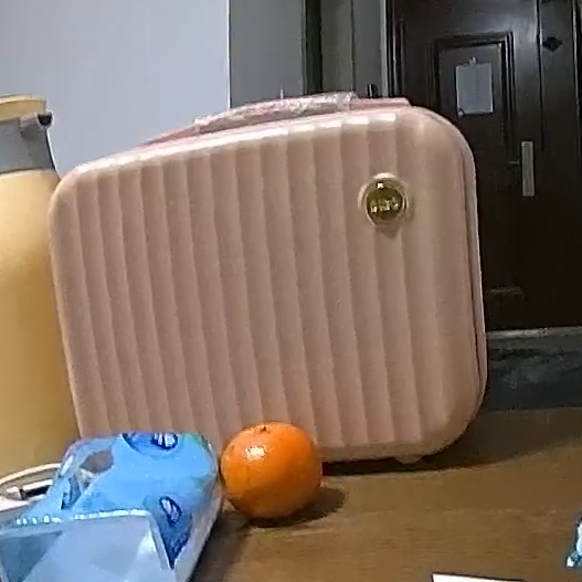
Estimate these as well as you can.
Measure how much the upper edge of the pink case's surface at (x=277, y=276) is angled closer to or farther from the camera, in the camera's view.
closer by 7 degrees
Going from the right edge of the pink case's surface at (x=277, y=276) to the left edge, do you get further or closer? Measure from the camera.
further
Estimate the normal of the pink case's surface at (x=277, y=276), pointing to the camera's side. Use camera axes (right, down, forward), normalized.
[-0.29, 0.13, -0.95]
